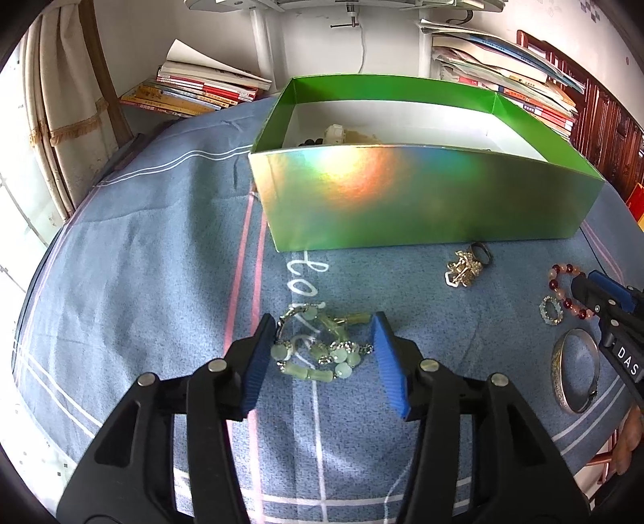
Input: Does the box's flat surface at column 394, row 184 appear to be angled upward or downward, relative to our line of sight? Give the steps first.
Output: Normal (right, down, forward): (0.01, 0.81, -0.59)
Result: down
